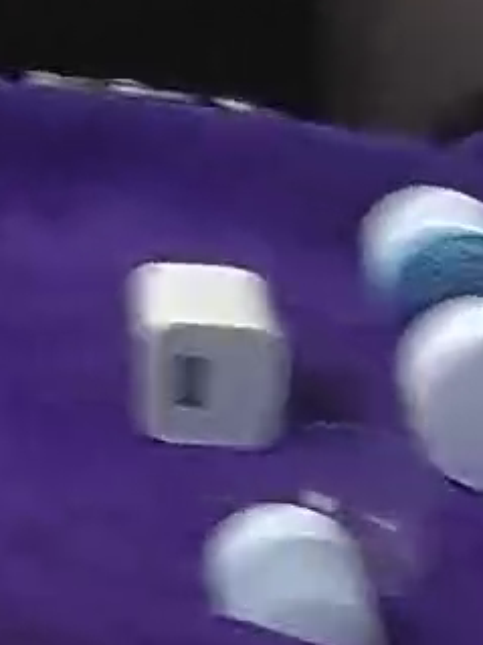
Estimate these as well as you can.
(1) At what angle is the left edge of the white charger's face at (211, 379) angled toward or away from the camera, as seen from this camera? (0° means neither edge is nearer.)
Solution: Toward by 2 degrees.
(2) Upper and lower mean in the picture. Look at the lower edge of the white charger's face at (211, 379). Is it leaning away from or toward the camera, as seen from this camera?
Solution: Away.
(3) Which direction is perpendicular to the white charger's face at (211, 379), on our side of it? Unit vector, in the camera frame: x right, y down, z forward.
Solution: [0.06, 0.39, -0.92]
